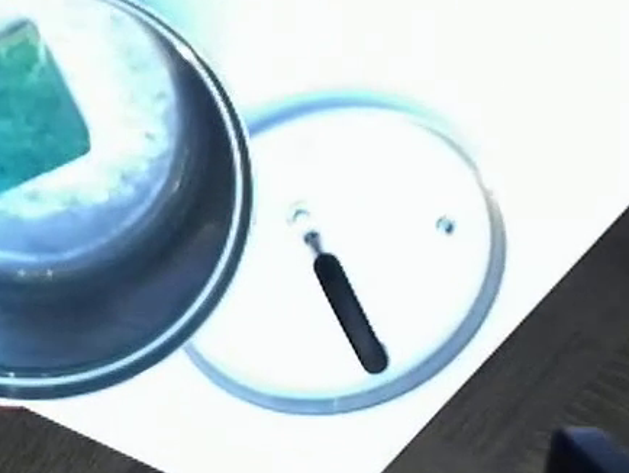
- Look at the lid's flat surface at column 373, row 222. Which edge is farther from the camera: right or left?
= right
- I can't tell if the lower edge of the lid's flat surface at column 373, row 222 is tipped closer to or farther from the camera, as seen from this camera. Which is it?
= farther
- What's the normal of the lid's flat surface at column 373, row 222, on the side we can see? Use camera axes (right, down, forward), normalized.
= [0.23, 0.41, -0.88]
